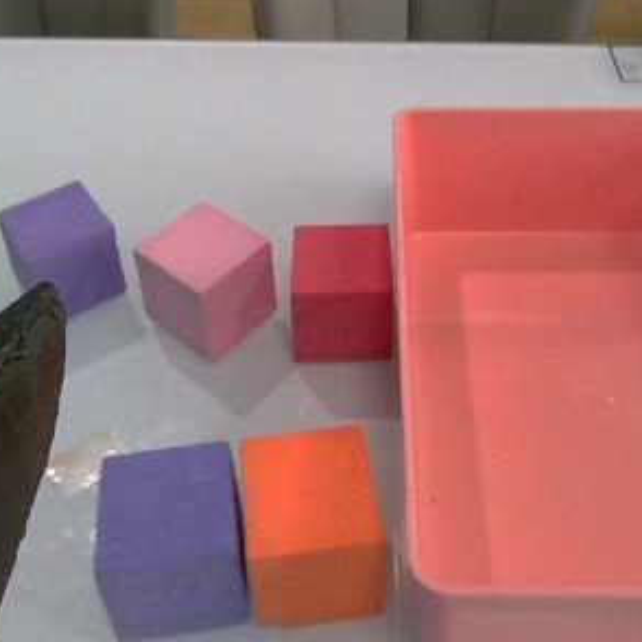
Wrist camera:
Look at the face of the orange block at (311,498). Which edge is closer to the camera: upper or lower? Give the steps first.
Normal (right, down, forward): [-0.03, -0.65, -0.76]
Result: Lower
